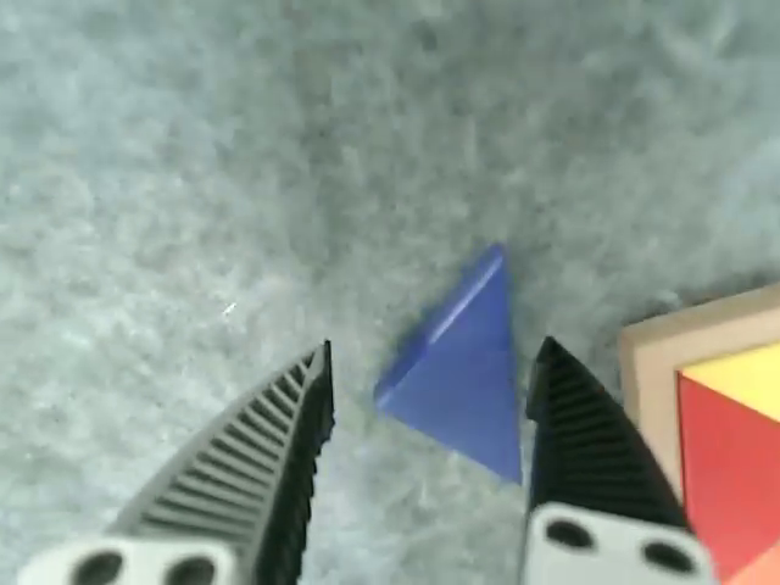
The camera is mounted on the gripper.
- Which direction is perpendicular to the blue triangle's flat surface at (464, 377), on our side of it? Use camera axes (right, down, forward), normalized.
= (0.09, 0.43, -0.90)
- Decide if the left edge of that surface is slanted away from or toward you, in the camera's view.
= toward
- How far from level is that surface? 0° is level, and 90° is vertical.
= 2°
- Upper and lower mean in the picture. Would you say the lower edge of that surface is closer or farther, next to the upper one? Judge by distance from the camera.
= farther
